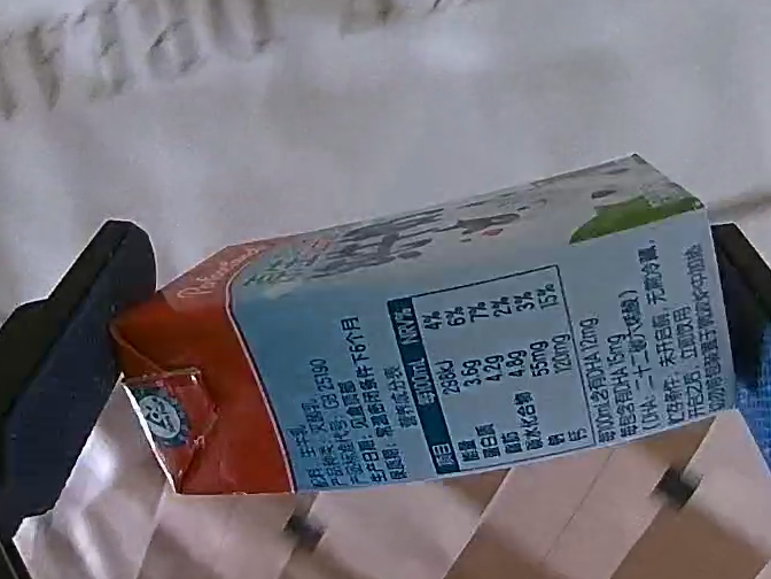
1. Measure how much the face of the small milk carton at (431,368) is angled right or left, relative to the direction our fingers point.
5° left
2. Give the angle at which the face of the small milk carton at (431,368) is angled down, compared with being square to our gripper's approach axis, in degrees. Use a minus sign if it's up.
-17
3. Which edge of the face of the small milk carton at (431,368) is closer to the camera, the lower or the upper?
the upper edge
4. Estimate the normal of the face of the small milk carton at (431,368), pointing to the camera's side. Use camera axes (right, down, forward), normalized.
x=-0.13, y=0.32, z=-0.94
